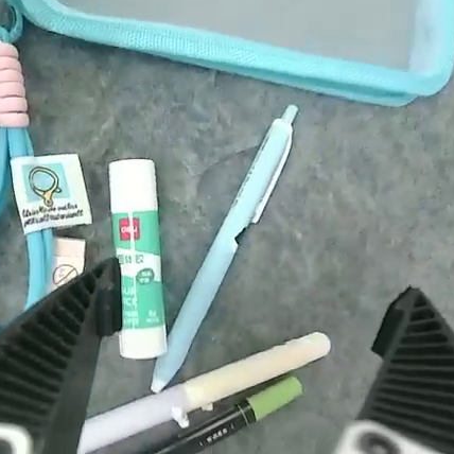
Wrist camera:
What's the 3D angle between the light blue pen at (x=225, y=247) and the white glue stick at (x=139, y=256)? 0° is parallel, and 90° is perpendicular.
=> 35 deg
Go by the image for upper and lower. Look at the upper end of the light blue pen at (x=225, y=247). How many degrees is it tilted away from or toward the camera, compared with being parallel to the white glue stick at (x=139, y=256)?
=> 13 deg away
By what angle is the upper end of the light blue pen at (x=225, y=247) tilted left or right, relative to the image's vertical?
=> 27 deg right
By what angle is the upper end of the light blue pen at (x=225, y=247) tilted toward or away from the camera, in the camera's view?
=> 10 deg away
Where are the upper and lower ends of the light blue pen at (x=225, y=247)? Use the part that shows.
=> (x=296, y=106) and (x=153, y=391)
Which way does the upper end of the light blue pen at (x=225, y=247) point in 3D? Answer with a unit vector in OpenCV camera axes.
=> (0.44, -0.88, 0.19)
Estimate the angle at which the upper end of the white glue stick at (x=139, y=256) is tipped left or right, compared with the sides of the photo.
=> 6 deg left
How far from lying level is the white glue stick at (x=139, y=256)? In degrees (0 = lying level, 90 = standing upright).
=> 0 deg
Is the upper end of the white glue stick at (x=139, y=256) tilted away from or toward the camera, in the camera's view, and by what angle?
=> 4 deg toward
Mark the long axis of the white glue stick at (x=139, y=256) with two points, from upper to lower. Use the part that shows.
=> (x=129, y=159) and (x=150, y=359)
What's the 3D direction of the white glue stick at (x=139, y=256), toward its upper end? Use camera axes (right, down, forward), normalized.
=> (-0.11, -0.99, -0.02)
